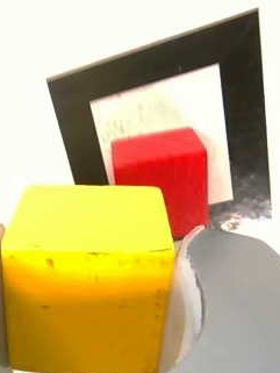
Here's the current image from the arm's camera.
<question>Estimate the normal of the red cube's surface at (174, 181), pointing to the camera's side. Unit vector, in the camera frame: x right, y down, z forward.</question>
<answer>[0.07, 0.38, -0.92]</answer>
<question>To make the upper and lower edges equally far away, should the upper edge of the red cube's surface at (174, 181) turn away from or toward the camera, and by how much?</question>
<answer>turn it away from the camera by 22°</answer>
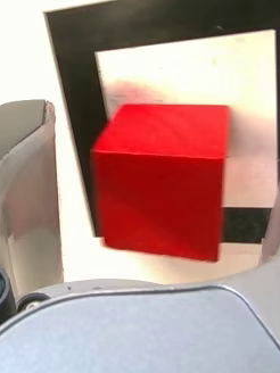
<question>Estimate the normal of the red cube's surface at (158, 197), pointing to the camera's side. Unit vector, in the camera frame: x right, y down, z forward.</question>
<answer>[-0.23, 0.52, -0.83]</answer>
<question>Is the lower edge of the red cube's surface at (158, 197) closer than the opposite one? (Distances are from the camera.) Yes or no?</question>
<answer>no</answer>
